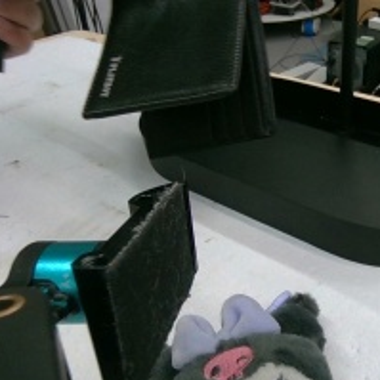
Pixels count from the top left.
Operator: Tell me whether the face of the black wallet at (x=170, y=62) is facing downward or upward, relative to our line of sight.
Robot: up
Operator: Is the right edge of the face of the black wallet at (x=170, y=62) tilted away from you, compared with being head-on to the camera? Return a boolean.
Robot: false
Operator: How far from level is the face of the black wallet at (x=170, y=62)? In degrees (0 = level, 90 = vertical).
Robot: 31°
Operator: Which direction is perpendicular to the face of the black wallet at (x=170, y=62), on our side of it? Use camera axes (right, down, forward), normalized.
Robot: x=-0.42, y=-0.40, z=-0.81
